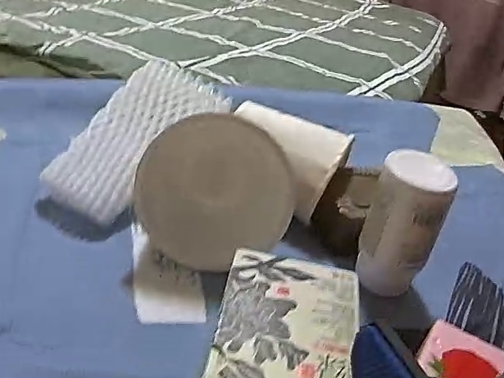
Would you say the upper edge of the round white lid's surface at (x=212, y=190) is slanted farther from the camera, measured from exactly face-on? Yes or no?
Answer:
no
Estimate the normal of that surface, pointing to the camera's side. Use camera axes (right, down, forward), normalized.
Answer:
(0.09, 0.18, -0.98)
